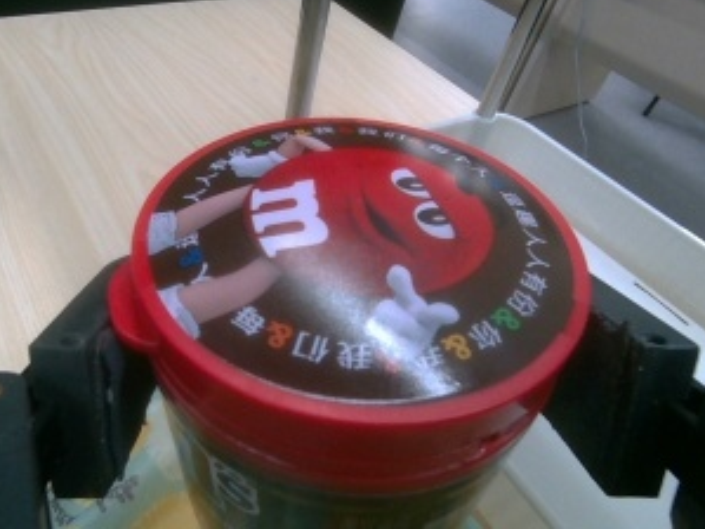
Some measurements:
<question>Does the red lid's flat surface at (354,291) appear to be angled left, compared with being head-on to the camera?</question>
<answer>no</answer>
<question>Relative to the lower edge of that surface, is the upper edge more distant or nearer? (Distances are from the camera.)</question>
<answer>more distant</answer>
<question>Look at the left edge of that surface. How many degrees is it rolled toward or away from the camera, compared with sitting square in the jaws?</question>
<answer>2° toward the camera</answer>
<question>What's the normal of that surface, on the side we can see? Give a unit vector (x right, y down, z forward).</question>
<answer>(0.13, -0.69, -0.71)</answer>
